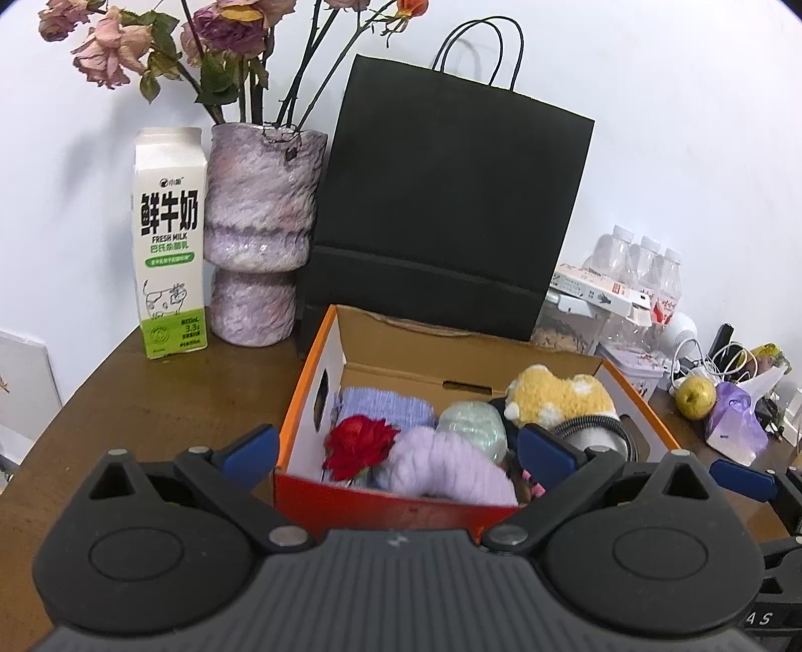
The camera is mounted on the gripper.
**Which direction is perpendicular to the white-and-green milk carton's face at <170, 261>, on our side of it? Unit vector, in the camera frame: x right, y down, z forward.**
x=0.65, y=0.43, z=-0.62

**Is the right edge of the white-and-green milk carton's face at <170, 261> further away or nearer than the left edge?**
Further away.

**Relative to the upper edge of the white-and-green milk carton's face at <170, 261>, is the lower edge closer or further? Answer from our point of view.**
Further.

